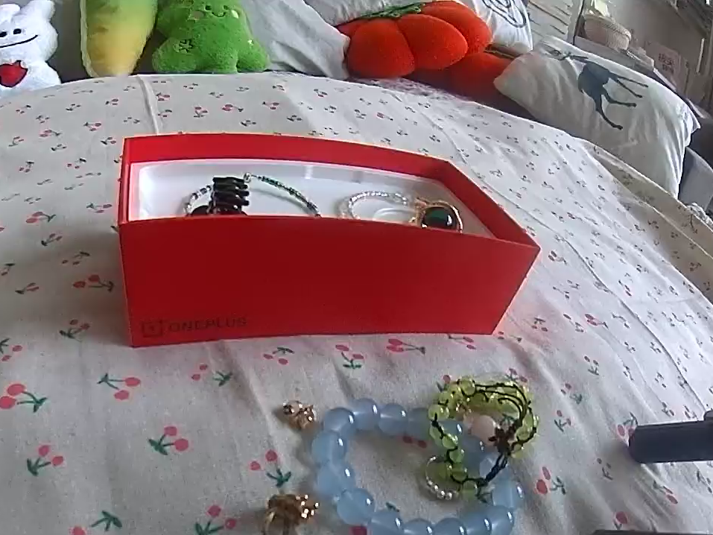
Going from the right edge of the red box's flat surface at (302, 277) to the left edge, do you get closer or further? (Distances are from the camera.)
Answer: closer
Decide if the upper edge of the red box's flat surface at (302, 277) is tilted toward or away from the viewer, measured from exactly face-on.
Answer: toward
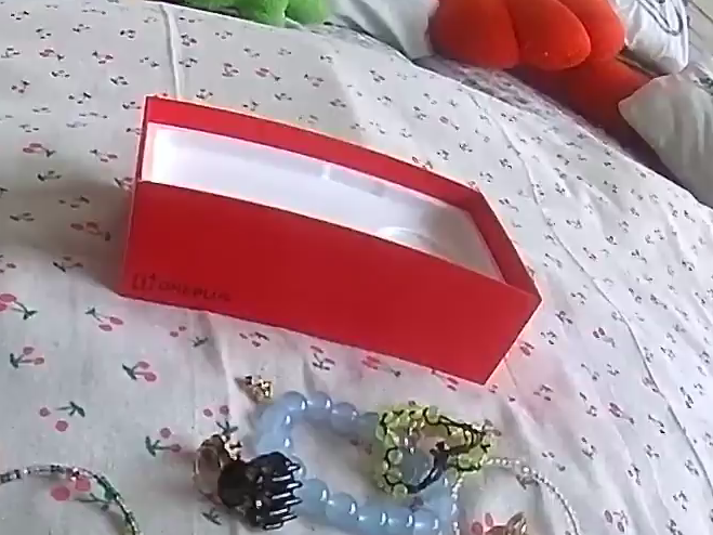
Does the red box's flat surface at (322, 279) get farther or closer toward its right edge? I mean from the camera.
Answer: farther
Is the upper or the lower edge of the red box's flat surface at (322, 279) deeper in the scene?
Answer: lower
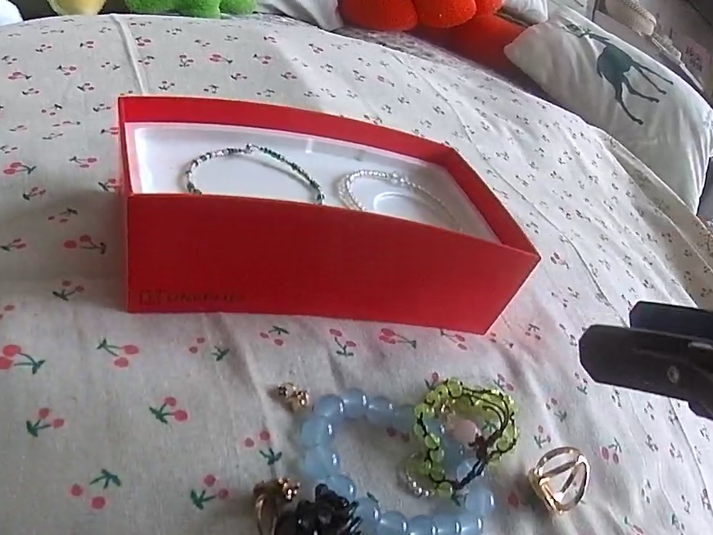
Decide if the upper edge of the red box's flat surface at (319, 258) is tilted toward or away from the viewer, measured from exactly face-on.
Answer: toward
